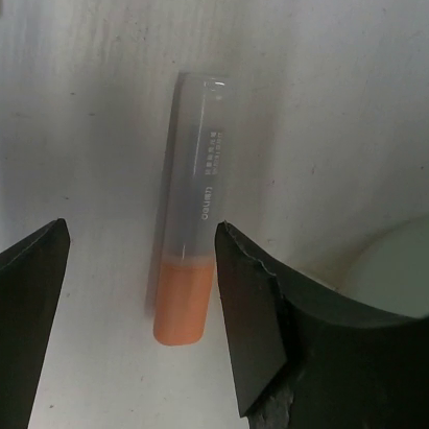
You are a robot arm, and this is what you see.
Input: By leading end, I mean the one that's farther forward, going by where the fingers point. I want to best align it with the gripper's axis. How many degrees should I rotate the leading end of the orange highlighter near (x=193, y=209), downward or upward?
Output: turn it 46 deg downward
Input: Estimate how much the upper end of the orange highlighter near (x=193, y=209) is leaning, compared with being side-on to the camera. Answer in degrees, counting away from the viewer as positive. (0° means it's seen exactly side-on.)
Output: -11
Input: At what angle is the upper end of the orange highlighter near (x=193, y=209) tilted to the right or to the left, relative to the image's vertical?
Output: 6 deg to the right
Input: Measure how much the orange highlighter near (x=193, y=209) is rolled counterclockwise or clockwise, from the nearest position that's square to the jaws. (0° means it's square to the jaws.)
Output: 6 deg clockwise
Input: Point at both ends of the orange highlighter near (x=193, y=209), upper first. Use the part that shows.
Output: (x=206, y=76) and (x=179, y=346)
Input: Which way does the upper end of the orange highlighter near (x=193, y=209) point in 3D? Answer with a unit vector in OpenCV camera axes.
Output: x=0.11, y=-0.98, z=-0.18
